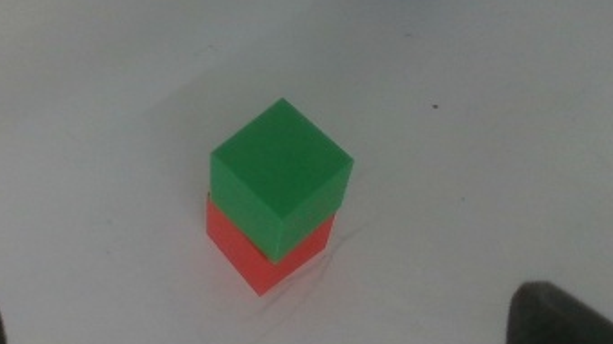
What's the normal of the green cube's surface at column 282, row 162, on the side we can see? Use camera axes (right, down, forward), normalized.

x=0.04, y=-0.39, z=-0.92

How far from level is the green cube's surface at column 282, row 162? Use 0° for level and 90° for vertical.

9°.

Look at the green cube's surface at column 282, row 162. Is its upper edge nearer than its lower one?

No.

